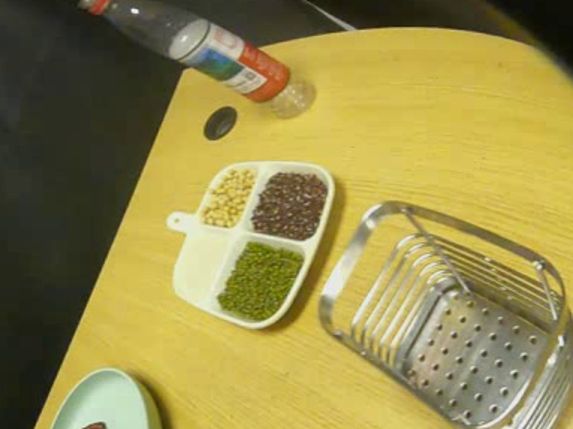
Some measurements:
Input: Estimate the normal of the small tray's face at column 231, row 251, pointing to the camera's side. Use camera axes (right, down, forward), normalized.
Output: [-0.64, -0.43, -0.64]
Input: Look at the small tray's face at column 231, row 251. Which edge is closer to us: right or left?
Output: right
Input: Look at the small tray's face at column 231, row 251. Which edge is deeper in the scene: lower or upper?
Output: upper
